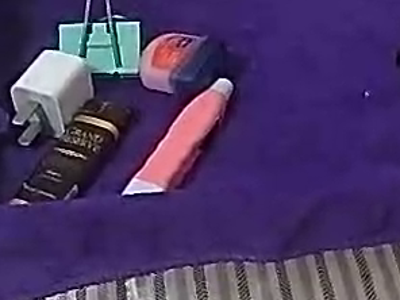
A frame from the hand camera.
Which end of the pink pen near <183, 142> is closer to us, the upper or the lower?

The lower end.

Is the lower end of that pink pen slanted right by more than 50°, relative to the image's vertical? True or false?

False.

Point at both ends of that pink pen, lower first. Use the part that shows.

<136, 204> and <230, 81>

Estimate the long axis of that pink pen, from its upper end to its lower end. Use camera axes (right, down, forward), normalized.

(-0.47, 0.64, -0.61)

